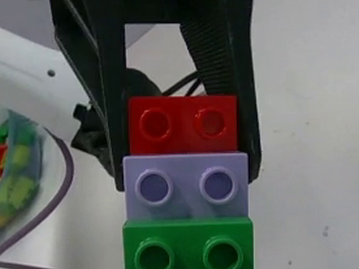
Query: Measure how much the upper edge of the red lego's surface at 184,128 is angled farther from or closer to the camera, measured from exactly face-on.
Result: Farther by 6°
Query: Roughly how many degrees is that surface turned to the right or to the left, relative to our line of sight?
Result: Left by 2°
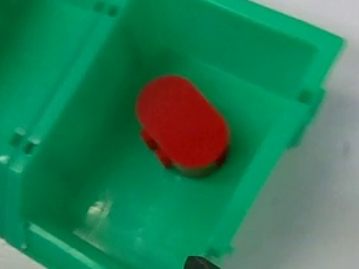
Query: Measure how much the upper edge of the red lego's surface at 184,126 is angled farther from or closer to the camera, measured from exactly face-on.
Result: Farther by 19°
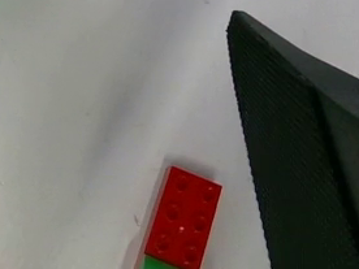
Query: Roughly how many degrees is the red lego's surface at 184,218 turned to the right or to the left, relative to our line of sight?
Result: Right by 11°
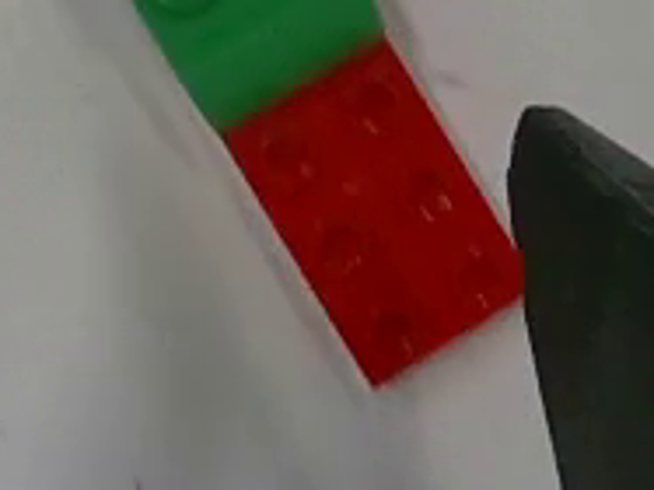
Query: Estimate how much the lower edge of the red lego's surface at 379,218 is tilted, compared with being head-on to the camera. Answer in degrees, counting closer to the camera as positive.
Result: -8
